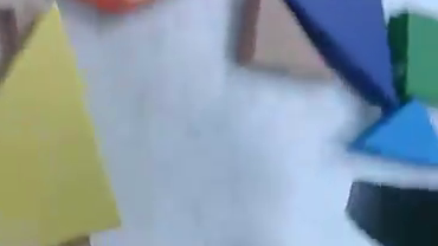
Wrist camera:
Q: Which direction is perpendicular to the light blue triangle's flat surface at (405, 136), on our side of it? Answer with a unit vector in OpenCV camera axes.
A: (0.51, -0.27, -0.82)
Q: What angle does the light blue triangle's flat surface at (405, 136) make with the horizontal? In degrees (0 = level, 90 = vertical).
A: 4°
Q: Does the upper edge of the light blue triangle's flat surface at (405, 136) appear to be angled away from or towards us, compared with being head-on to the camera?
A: away
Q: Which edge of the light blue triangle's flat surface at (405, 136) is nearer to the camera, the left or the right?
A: left
